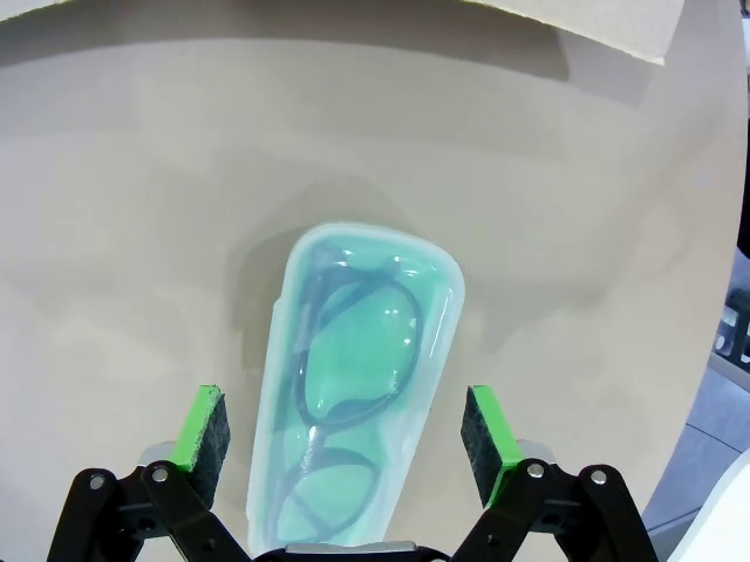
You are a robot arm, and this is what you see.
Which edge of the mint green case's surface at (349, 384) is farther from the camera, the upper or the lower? Lower.
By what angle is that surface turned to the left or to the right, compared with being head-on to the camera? Right by 4°.
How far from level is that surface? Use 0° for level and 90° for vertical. 2°.
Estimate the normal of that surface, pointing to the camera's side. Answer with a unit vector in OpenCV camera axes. [0.12, 0.24, -0.96]
